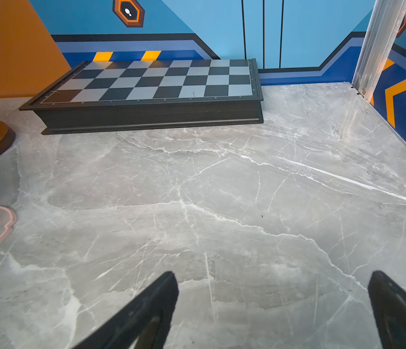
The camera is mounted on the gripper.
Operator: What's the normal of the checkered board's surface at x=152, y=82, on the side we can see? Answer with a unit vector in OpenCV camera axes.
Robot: x=-0.22, y=-0.67, z=-0.71
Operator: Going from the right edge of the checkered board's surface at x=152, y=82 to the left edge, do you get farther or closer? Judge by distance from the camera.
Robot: farther
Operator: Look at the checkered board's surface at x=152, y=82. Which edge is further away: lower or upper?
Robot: the upper edge
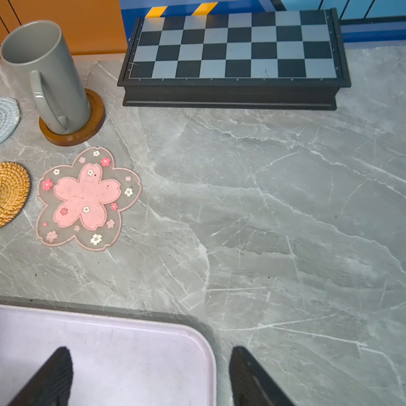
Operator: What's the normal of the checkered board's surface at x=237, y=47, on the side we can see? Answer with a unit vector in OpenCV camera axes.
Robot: x=0.05, y=-0.47, z=-0.88
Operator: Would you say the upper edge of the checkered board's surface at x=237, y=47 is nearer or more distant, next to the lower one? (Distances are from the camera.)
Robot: more distant
